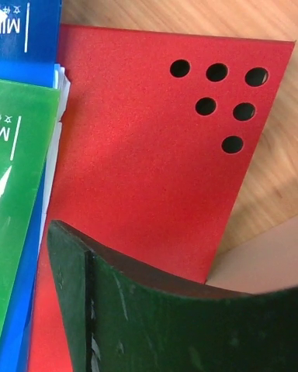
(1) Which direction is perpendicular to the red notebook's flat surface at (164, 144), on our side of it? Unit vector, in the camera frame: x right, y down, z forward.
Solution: x=0.16, y=0.20, z=-0.97
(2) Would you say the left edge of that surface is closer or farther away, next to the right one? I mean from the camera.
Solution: Closer.
